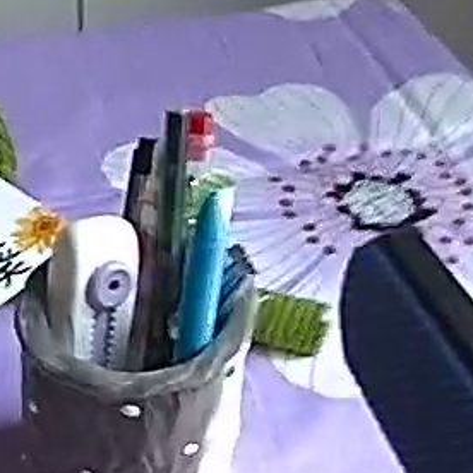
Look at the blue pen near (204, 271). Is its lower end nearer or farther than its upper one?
Farther
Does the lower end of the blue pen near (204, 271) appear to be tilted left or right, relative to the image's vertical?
Left
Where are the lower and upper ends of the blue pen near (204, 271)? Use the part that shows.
(187, 361) and (219, 181)
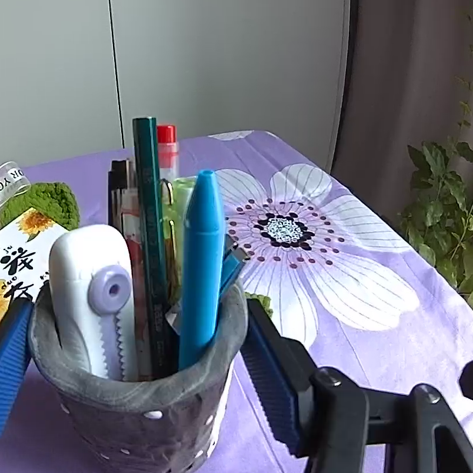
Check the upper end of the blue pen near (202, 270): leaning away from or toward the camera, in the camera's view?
Toward
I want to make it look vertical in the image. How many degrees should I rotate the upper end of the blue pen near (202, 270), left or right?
Turn it left by 5 degrees
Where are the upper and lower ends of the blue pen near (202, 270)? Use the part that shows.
(208, 170) and (192, 370)
